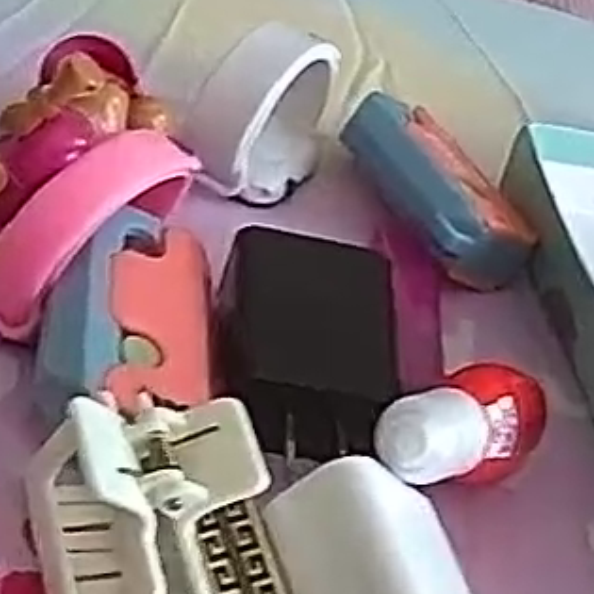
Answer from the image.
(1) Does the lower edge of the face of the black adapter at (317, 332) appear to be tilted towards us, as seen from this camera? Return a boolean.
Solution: True
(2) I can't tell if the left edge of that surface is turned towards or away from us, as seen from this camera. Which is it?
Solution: Towards.
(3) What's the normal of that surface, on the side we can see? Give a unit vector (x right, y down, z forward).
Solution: x=0.26, y=-0.66, z=-0.71
